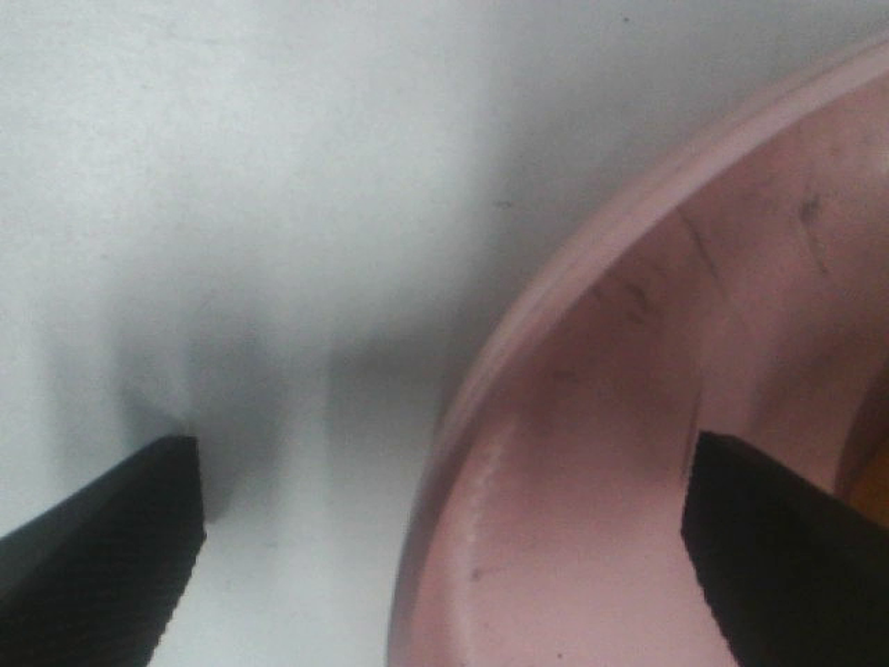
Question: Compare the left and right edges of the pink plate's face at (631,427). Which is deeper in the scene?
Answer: Right.

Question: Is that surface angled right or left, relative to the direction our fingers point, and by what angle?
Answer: 6 degrees right.

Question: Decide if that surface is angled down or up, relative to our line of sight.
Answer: Down.

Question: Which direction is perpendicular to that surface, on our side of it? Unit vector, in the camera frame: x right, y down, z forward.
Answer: (0.13, 0.39, -0.91)

